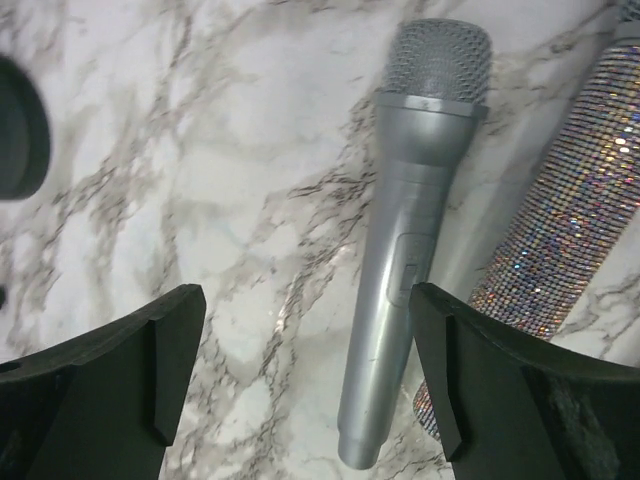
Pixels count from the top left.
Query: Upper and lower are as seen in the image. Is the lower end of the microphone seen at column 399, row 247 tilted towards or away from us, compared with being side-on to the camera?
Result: away
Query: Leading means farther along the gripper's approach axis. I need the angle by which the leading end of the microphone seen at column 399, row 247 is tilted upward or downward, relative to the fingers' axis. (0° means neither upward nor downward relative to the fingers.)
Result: 62° up
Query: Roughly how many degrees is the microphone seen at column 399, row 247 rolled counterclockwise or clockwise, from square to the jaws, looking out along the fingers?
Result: 8° CW
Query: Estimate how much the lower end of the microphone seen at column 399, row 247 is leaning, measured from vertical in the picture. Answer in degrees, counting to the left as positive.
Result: 11
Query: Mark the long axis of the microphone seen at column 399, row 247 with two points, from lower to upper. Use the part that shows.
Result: column 354, row 468 and column 445, row 19
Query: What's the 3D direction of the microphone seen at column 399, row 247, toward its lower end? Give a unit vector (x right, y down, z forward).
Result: (-0.11, 0.92, 0.37)
